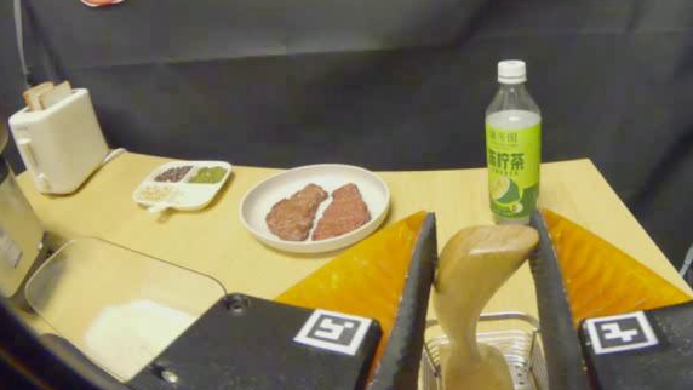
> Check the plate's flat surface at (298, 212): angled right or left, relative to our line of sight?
Left.
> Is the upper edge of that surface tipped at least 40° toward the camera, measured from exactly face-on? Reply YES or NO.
NO
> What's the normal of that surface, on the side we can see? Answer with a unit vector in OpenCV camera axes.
x=-0.17, y=-0.82, z=-0.55
